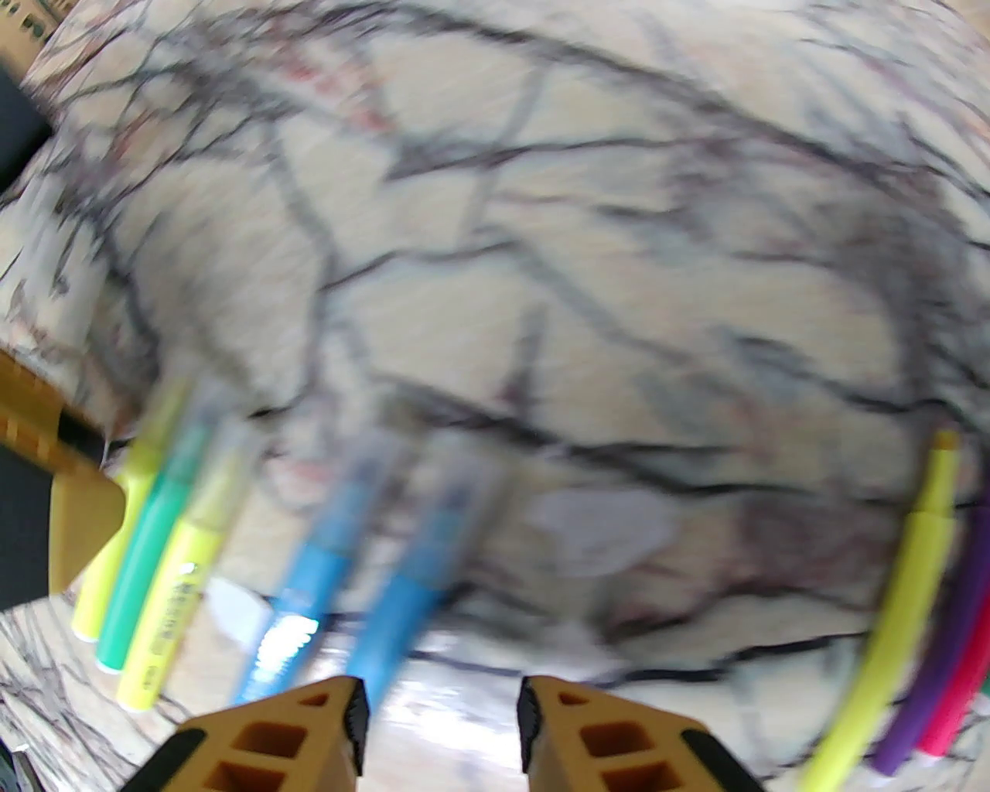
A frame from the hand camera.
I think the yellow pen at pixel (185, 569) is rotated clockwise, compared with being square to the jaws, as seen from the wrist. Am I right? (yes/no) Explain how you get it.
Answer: Ends: upper (250, 425); lower (133, 712)
Axis, lower to upper (right, down, forward): (0.49, -0.87, 0.05)
Fingers: (-0.08, -0.45, 0.89)
Result: yes
